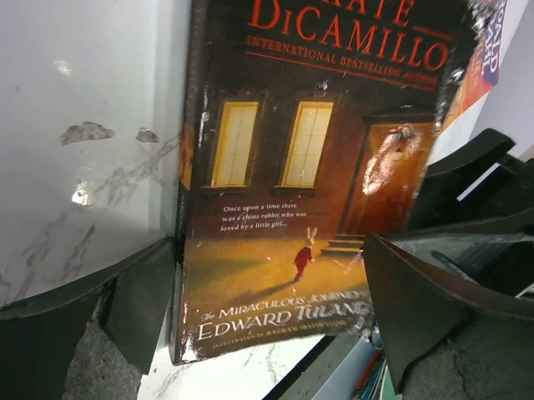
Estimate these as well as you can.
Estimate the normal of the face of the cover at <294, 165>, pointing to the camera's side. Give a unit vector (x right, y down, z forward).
(0.35, 0.46, -0.82)
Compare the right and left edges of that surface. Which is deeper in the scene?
the right edge
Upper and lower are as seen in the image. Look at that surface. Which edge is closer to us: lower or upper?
the upper edge
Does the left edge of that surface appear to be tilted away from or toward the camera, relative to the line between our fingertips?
toward
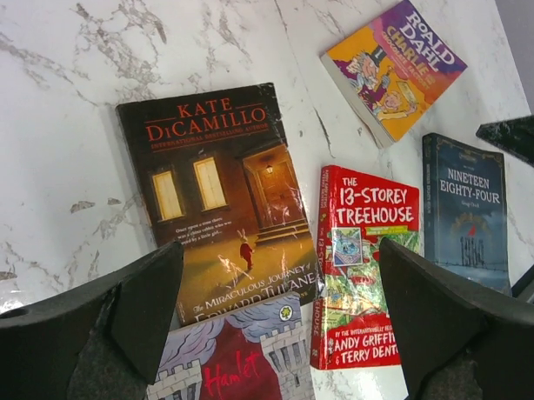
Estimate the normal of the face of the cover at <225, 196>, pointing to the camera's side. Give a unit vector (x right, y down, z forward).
(0.34, -0.09, -0.94)
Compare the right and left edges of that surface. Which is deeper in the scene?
the right edge
